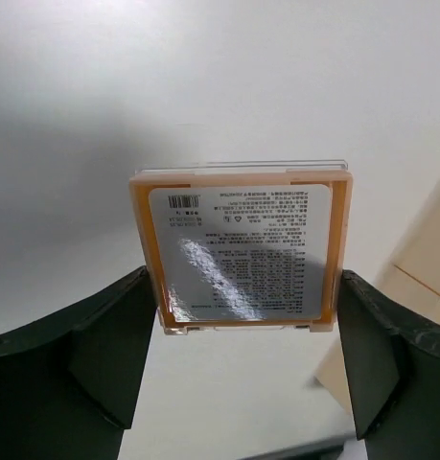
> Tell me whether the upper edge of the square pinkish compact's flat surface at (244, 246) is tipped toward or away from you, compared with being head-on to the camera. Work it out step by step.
Normal (right, down, forward): x=-0.07, y=0.52, z=-0.85
Result: toward
